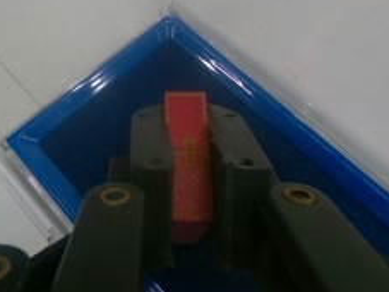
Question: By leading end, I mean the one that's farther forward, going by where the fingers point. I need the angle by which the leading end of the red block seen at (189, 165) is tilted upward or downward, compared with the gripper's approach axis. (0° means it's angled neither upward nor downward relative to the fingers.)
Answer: 42 deg up

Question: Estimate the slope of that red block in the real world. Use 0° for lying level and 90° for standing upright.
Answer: 5 deg

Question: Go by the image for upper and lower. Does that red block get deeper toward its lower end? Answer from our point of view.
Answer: No

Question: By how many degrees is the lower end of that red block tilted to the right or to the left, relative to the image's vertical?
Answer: 5 deg right

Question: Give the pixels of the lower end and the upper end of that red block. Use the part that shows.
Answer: (196, 243) and (183, 91)

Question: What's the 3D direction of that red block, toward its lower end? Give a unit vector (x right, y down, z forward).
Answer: x=0.08, y=0.90, z=-0.43

